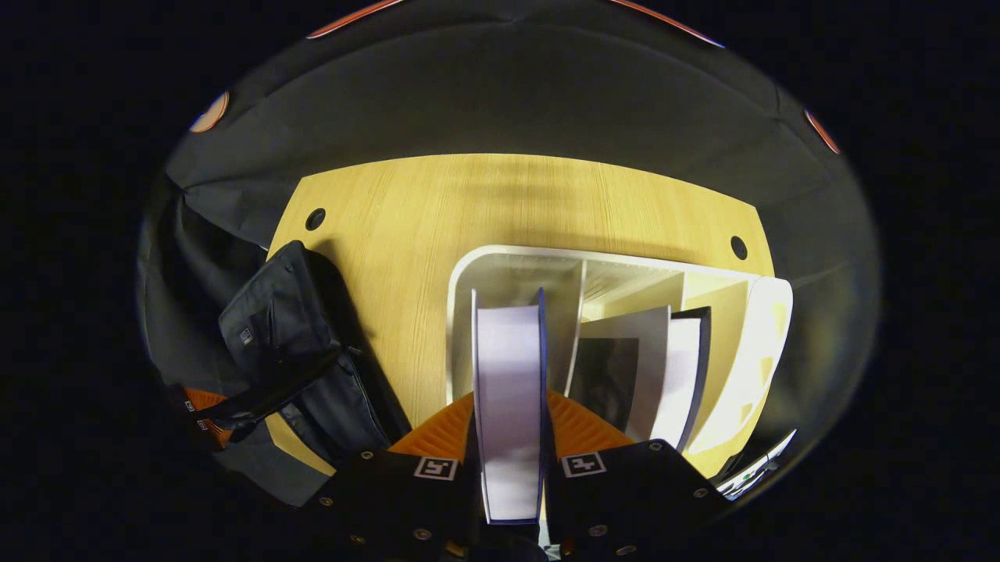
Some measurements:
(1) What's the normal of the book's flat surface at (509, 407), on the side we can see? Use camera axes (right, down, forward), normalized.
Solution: x=-0.08, y=-0.22, z=-0.97
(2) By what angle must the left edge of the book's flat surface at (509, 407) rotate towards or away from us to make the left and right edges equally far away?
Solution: Turn it 3° towards us.
